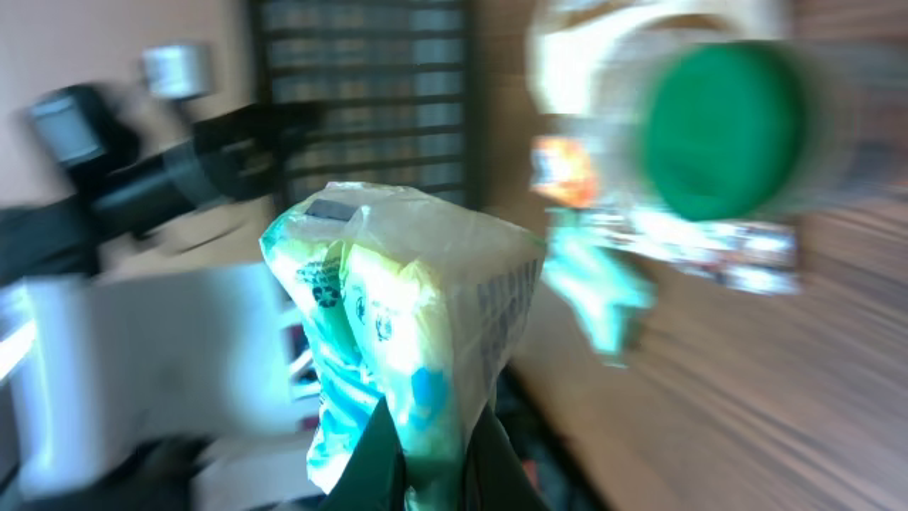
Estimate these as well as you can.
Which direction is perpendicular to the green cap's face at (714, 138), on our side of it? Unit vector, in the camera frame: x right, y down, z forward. x=-0.95, y=0.13, z=-0.28
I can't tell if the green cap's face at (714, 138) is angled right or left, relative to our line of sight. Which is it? Left.
